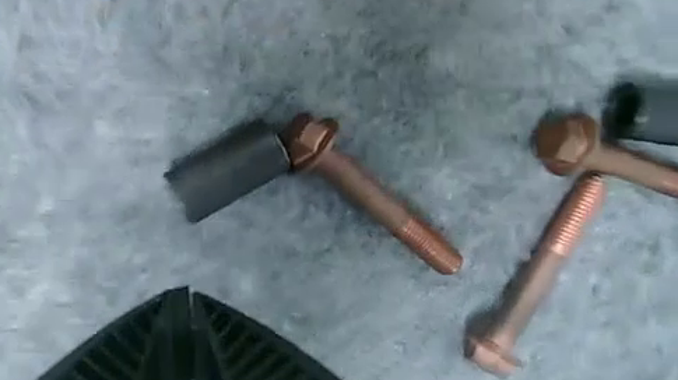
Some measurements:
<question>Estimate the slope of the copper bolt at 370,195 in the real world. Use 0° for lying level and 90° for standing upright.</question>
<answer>6 degrees</answer>
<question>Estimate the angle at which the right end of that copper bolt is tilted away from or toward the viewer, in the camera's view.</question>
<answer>away from the viewer by 31 degrees</answer>
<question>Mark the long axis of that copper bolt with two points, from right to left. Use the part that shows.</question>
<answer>458,269 and 288,125</answer>
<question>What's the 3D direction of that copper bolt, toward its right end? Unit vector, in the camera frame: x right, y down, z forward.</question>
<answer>[0.68, 0.57, 0.46]</answer>
